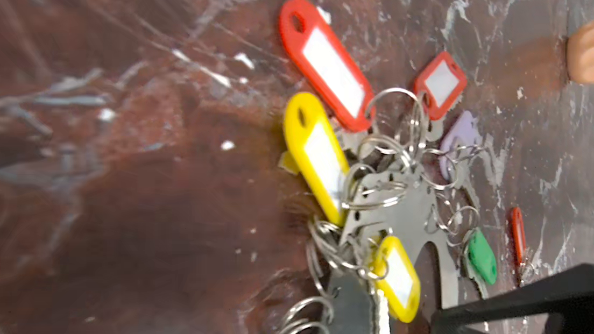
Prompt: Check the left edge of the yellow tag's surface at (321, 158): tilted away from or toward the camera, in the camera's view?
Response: Toward the camera.

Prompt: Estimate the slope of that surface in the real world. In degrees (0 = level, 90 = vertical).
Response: 8°.

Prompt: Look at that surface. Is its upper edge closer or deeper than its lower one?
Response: Deeper.

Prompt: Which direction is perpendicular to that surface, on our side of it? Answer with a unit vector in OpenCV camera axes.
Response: (0.74, -0.10, -0.67)

